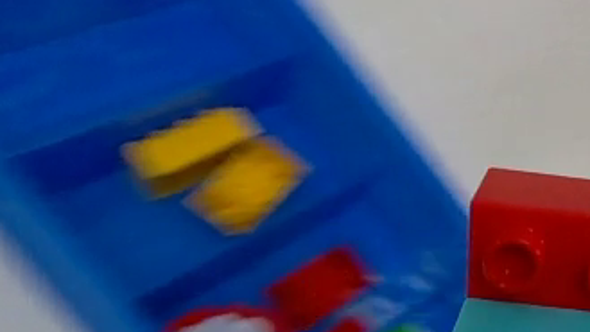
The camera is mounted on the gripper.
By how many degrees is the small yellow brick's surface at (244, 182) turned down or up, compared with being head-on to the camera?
Up by 30 degrees.
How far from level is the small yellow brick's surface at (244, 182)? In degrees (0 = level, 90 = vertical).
3 degrees.
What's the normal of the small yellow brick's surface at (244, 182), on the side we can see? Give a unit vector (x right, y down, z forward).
x=0.21, y=-0.50, z=-0.84
